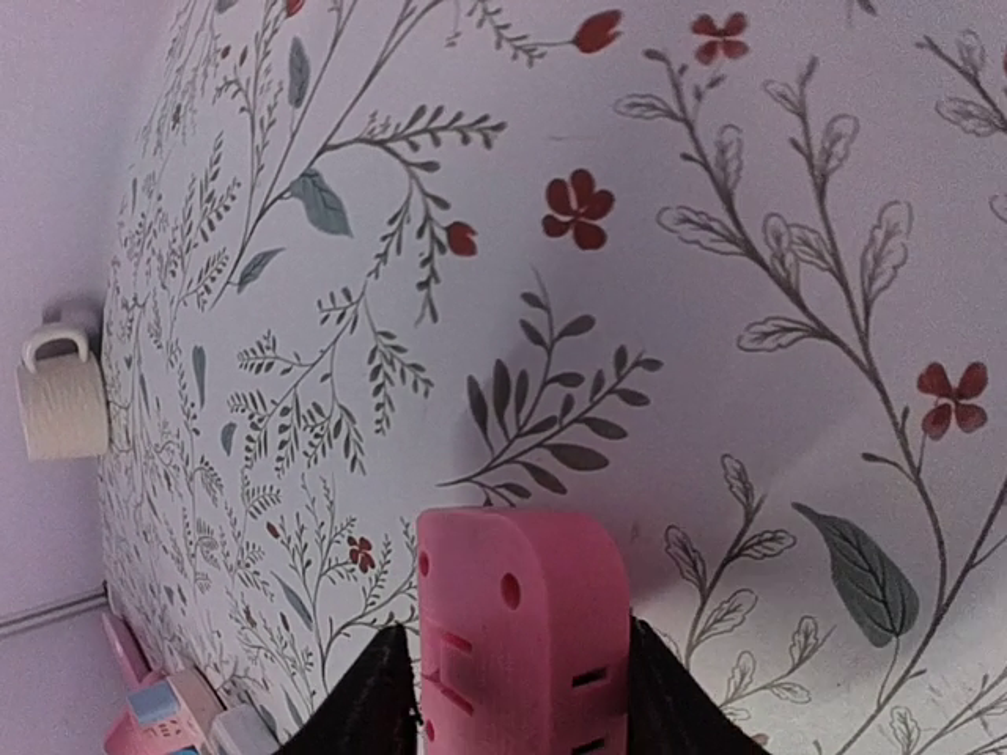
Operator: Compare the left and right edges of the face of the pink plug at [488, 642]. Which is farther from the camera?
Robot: left
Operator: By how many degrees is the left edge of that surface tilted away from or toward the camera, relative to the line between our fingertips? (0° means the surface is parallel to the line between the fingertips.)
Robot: away by 52 degrees
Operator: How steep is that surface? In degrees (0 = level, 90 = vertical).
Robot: 19 degrees
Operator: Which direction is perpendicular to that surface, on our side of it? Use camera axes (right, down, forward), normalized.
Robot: [-0.80, -0.05, -0.60]
